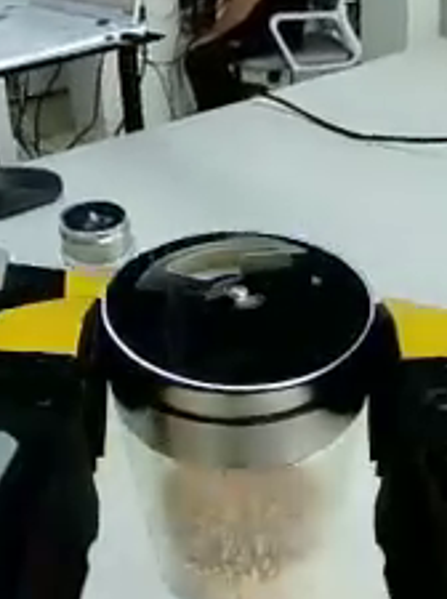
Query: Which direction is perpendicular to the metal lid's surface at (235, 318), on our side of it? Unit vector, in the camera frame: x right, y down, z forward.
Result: x=-0.02, y=-0.77, z=-0.63
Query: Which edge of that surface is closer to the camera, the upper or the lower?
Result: lower
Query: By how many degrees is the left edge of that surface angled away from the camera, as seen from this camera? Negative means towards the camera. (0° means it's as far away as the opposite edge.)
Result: 1
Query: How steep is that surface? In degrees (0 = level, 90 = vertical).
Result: 1°
